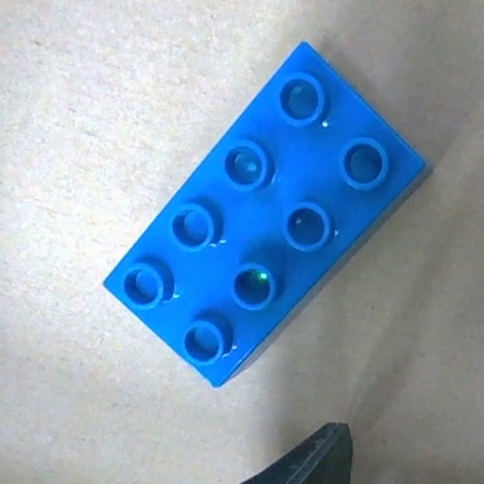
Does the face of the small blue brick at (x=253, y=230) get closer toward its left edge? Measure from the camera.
no

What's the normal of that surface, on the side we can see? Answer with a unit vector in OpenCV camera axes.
[-0.30, 0.03, -0.95]

